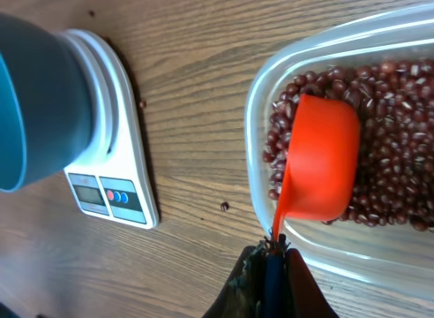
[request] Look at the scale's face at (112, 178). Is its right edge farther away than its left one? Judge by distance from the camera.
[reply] No
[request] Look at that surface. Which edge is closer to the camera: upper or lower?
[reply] The upper edge
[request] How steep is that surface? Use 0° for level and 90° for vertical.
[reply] 5 deg
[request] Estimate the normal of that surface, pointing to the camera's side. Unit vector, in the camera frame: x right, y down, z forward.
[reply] (-0.63, 0.31, -0.71)
